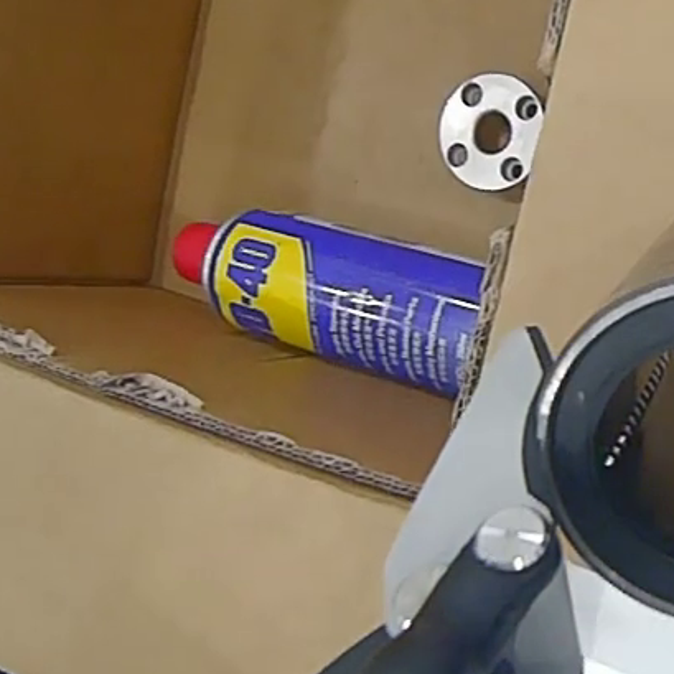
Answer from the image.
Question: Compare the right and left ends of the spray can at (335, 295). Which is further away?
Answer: the left end

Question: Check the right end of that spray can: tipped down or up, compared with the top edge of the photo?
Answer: down

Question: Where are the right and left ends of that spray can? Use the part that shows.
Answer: (476, 341) and (174, 241)

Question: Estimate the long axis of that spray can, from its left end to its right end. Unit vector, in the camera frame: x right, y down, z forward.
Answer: [0.76, 0.28, -0.58]

